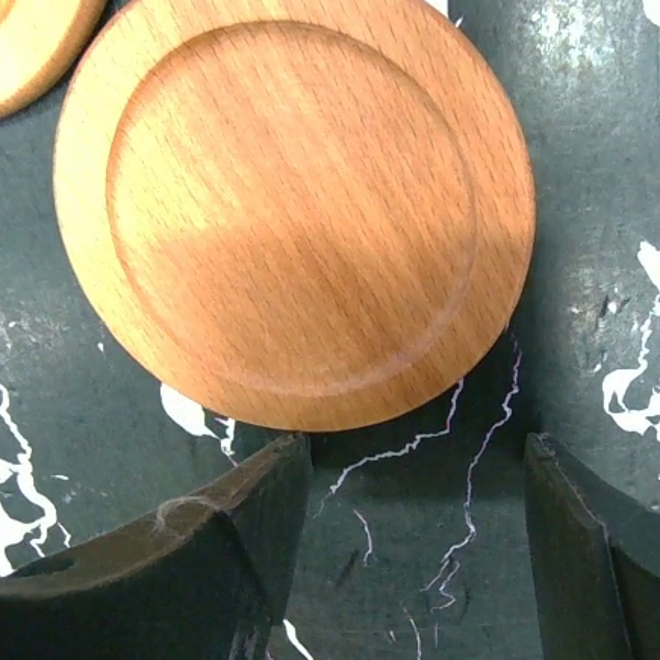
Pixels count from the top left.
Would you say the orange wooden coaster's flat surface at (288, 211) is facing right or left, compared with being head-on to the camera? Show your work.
Normal (right, down, forward): [-0.17, 0.37, -0.91]
Result: Left
